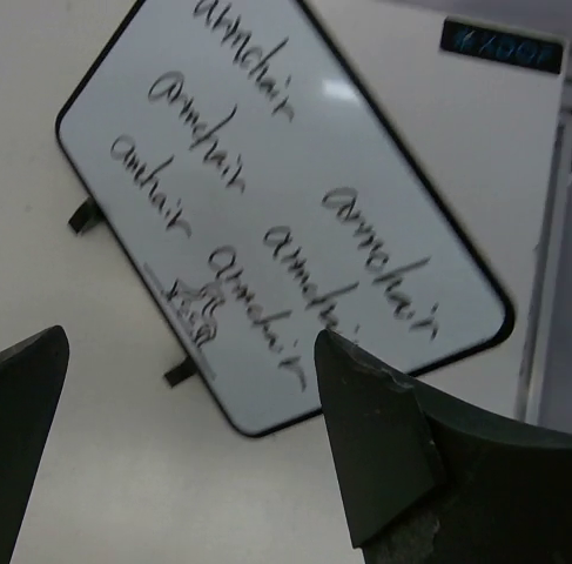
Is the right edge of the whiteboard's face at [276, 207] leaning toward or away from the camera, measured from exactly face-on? toward
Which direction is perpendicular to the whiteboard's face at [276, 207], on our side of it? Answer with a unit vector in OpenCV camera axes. [-0.40, 0.24, -0.89]
